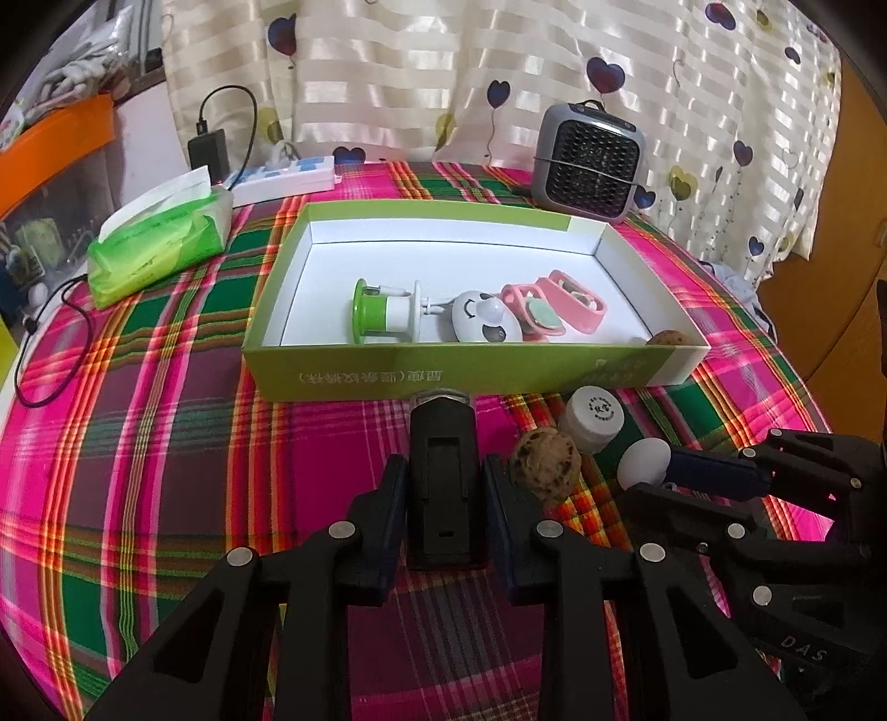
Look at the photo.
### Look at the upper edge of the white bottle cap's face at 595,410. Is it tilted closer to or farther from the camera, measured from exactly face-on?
Farther.

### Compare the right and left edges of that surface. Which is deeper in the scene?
Right.

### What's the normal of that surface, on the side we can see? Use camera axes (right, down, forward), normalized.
[0.10, -0.67, -0.74]

